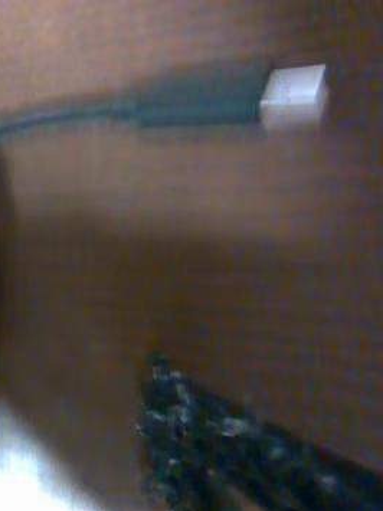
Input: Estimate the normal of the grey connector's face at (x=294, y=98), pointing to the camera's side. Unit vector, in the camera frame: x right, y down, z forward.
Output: x=0.07, y=-0.07, z=-1.00
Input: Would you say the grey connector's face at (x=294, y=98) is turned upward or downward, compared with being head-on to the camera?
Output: upward
